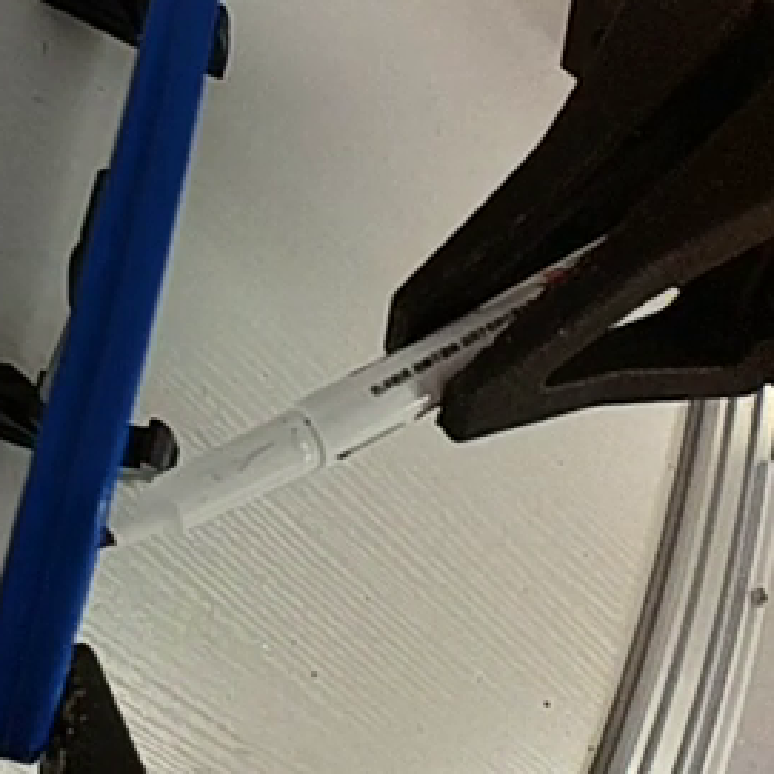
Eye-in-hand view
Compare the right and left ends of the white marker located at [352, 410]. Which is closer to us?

the left end

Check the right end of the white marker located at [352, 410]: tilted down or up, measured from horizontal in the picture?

up

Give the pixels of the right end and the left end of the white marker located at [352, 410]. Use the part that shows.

[582, 262] and [113, 542]

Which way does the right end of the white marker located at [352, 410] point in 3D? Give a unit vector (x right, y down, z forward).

[0.80, -0.47, 0.38]

